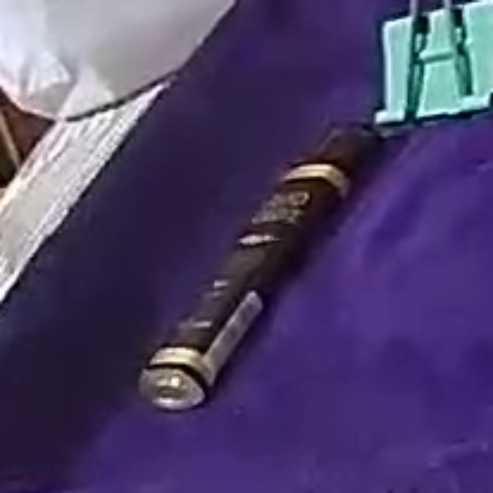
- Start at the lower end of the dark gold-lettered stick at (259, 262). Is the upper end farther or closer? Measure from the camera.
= farther
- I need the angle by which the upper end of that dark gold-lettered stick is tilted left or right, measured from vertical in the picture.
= 36 degrees right
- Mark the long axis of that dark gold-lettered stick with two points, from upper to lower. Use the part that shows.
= (369, 122) and (158, 409)
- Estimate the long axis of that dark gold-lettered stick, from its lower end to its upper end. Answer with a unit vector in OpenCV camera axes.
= [0.57, -0.71, 0.41]
